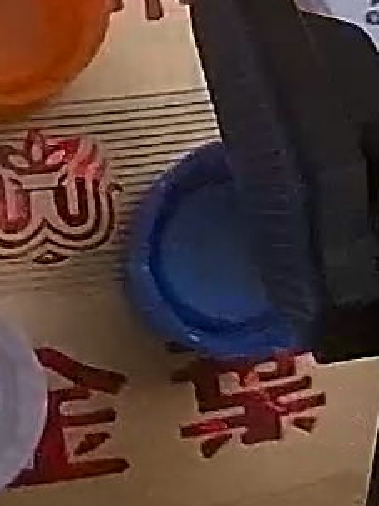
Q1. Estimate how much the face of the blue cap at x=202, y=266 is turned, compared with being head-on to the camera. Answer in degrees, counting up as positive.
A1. -2

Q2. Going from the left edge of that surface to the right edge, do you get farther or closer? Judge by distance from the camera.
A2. Farther

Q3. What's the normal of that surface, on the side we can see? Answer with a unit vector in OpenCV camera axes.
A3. (0.49, 0.02, -0.87)

